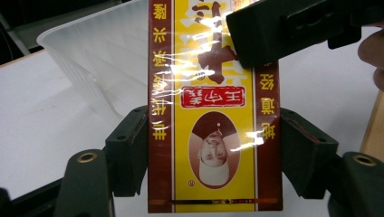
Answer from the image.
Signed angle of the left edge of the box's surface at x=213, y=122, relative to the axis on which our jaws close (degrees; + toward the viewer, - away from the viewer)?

1

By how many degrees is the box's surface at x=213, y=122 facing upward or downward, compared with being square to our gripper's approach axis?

upward by 21°

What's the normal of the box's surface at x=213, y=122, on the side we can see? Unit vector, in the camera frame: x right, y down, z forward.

(0.02, -0.04, -1.00)

